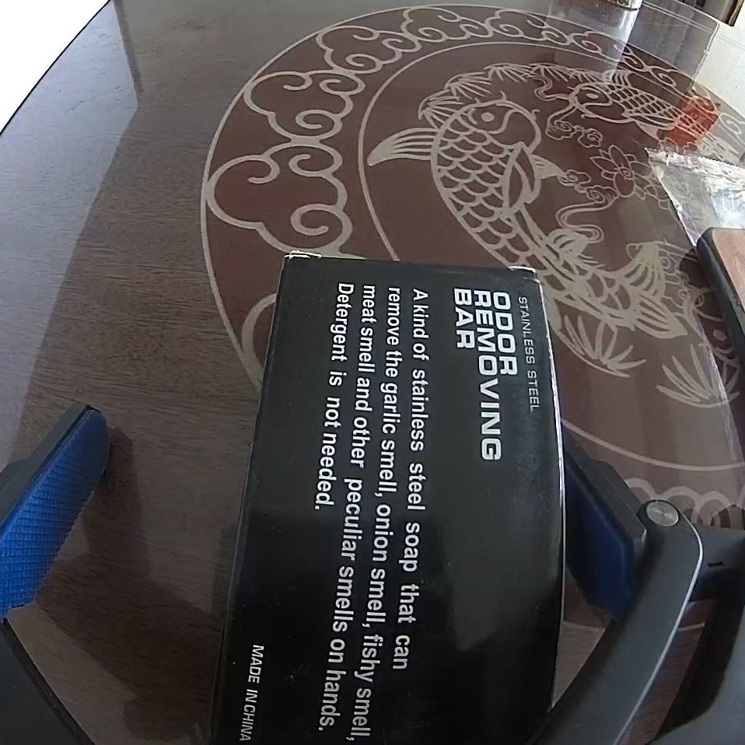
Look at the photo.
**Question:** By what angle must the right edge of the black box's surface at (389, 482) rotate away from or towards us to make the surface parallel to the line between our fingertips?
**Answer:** Turn it away from us by 1°

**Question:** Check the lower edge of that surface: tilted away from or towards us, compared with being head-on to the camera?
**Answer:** Towards us

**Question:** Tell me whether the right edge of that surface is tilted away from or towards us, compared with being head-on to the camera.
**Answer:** Away from us

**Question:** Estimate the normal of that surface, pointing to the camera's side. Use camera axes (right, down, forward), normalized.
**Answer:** x=0.11, y=-0.41, z=-0.91

